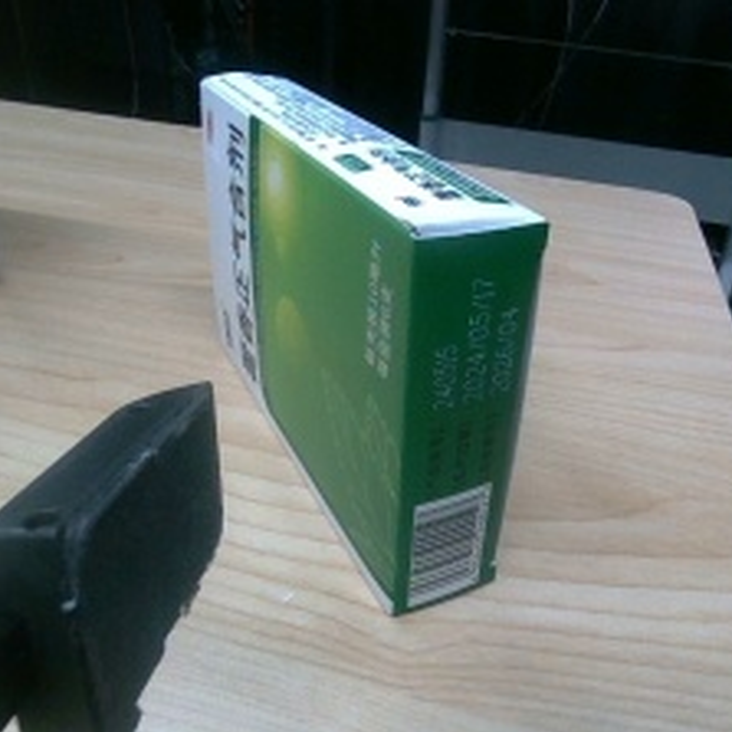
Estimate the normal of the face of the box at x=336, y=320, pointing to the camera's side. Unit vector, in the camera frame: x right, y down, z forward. [-0.90, 0.19, -0.39]
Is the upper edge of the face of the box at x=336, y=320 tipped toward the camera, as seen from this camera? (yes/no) Yes.
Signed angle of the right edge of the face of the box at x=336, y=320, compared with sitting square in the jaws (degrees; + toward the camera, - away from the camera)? 60
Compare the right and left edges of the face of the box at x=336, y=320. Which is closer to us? The right edge.
